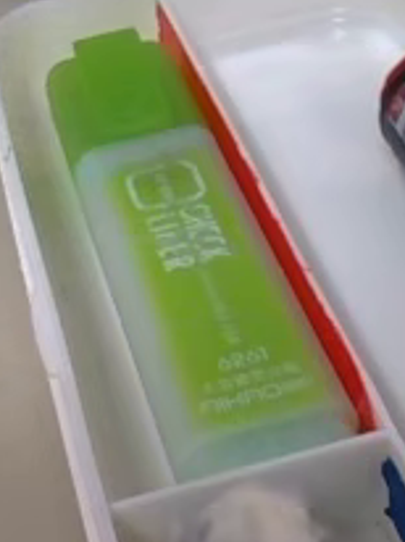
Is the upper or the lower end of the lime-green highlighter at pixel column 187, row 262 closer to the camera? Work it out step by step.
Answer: Ends: upper column 95, row 33; lower column 270, row 468
Axis, lower to upper (right, down, forward): (-0.25, -0.59, 0.77)
Result: The lower end.
